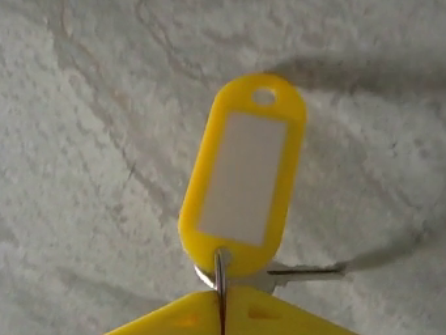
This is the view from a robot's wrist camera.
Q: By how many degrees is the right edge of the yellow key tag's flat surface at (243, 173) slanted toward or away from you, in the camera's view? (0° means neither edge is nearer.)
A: away by 4 deg
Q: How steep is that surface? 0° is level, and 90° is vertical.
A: 34 deg
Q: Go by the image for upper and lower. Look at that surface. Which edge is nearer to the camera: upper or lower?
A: lower
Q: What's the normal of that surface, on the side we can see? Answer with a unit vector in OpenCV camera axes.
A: [0.03, -0.27, -0.96]
